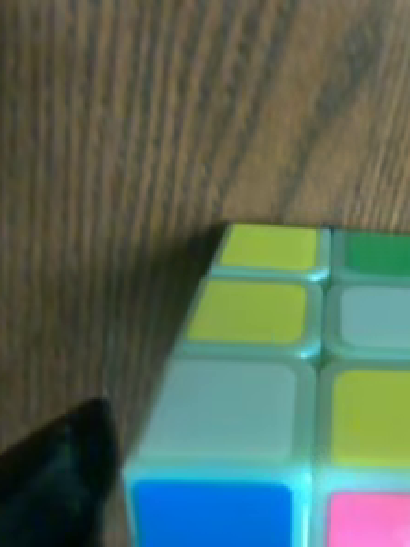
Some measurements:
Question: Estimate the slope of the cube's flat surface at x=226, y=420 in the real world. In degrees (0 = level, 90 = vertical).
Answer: 90°.

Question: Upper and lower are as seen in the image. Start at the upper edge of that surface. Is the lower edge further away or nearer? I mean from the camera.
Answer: Nearer.

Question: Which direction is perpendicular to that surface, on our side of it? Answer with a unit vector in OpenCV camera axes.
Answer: x=-0.03, y=-0.87, z=-0.50

